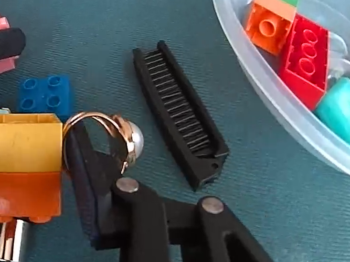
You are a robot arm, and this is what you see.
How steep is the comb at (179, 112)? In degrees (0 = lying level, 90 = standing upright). 0 deg.
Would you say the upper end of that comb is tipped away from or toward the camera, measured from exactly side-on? Away from the camera.
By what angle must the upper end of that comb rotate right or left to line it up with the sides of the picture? Turn it right by 27 deg.
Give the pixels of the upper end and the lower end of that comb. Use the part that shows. (142, 44) and (211, 181)
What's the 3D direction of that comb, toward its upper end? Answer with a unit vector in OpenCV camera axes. x=-0.39, y=-0.80, z=0.45
